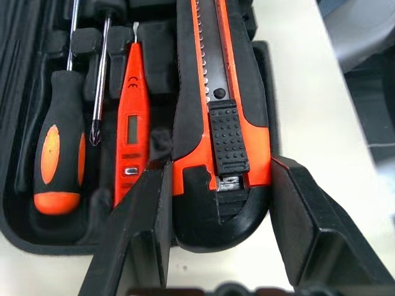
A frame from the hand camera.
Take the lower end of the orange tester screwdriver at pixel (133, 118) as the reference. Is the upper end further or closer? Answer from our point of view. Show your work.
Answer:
Ends: upper (138, 22); lower (128, 207)
Axis, lower to upper (right, down, forward): (-0.05, -0.93, 0.37)
Result: further
